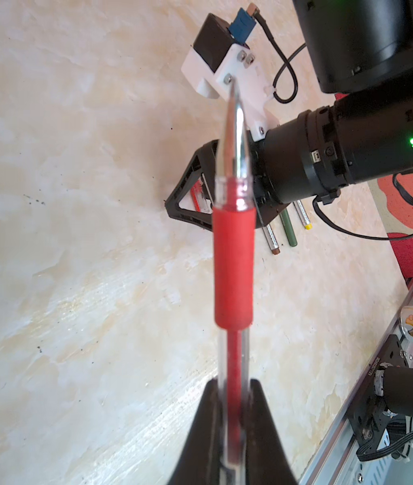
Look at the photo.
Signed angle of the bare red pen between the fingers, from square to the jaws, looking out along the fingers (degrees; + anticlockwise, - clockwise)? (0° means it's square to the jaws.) 1
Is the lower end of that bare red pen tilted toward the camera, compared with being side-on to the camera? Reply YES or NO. NO
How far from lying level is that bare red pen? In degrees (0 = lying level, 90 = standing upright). 24°
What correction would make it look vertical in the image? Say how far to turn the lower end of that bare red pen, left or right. 0°
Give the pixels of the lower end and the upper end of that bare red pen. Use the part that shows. 234,483 and 232,79
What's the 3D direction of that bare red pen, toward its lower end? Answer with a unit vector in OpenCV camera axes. [0.03, 0.96, 0.27]
